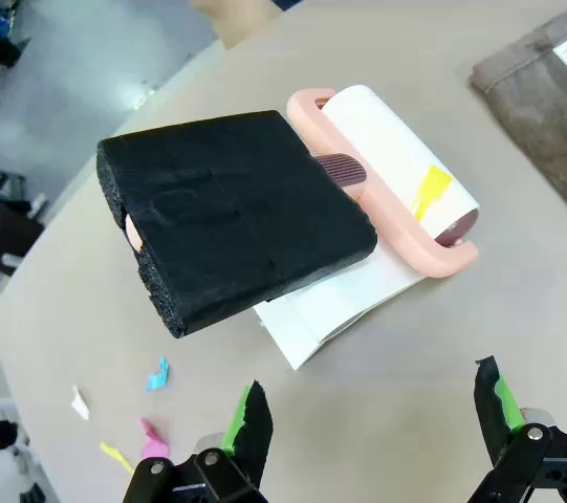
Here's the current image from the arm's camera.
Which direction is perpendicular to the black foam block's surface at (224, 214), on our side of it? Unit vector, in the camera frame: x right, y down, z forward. [0.31, -0.52, -0.79]
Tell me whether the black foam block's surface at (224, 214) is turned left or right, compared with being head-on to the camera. right
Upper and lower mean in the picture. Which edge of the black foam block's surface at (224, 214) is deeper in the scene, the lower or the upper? upper
